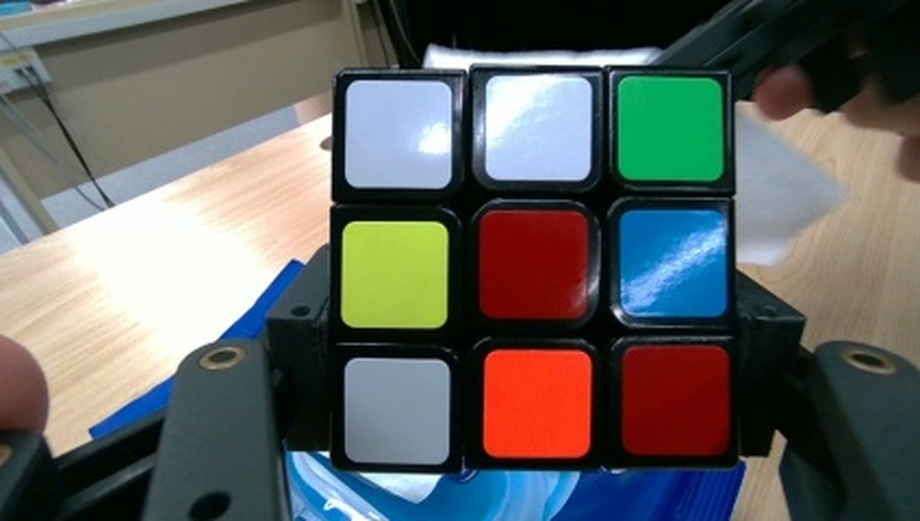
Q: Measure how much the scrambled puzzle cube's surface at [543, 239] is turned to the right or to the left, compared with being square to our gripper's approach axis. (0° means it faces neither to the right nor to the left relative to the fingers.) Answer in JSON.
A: {"direction": "left", "degrees": 3}
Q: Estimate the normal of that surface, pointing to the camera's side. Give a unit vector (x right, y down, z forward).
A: (-0.05, 0.03, -1.00)
